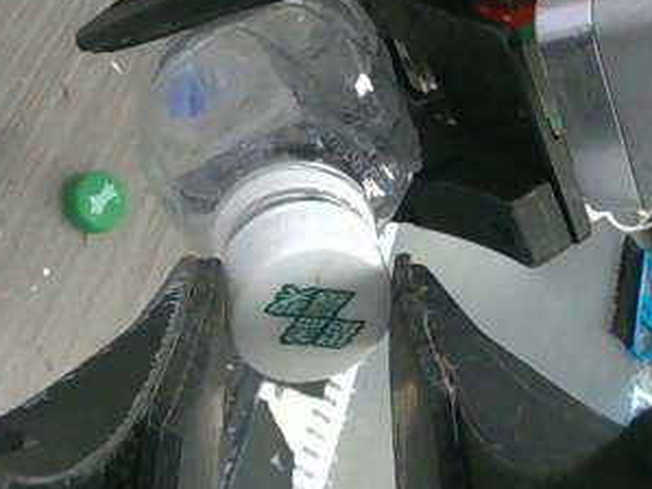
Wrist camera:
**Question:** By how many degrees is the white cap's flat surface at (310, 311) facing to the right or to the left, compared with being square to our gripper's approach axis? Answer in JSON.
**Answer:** {"direction": "right", "degrees": 8}

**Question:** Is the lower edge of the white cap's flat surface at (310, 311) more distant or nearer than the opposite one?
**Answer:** More distant

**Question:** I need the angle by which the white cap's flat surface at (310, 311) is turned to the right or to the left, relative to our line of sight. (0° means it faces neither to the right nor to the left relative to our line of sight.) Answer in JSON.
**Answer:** {"direction": "right", "degrees": 9}

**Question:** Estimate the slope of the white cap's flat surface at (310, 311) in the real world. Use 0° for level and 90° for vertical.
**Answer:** 52 degrees

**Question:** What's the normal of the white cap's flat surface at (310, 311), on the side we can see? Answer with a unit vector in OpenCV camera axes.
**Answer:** [0.14, 0.53, -0.84]

